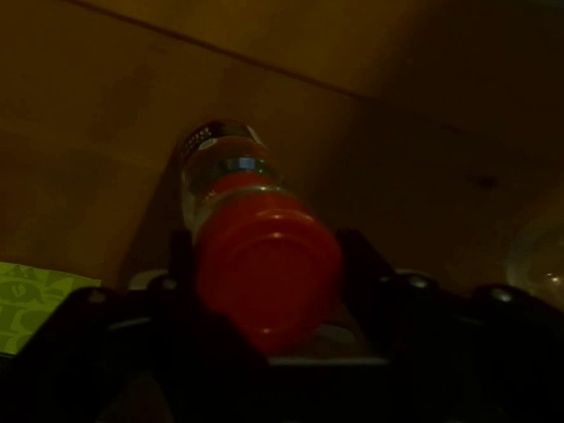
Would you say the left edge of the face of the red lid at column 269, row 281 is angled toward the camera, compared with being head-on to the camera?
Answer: yes
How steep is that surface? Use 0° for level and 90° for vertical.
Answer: 8°
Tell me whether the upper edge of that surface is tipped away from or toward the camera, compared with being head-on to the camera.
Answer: toward
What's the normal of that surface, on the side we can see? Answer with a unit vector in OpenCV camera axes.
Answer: x=0.28, y=0.27, z=-0.92
